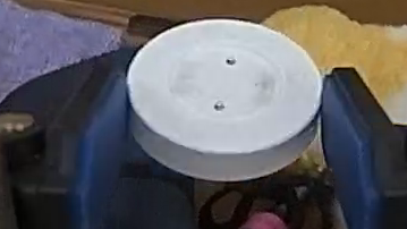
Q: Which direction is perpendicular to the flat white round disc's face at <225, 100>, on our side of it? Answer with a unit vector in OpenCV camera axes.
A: [0.03, -0.61, -0.79]
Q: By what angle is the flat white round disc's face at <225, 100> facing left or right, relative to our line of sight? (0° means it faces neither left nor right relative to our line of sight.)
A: Right by 3 deg
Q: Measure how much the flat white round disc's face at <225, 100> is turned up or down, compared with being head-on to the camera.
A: Up by 39 deg
